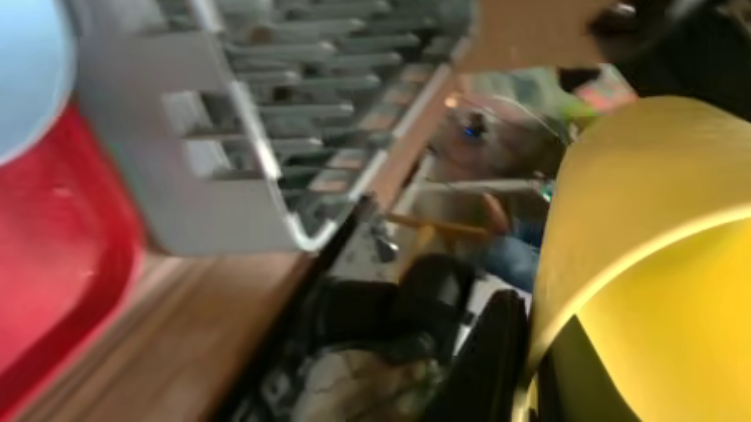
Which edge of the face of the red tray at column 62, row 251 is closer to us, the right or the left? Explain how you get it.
Normal (right, down, forward): x=0.90, y=0.04, z=-0.44
Result: the left edge
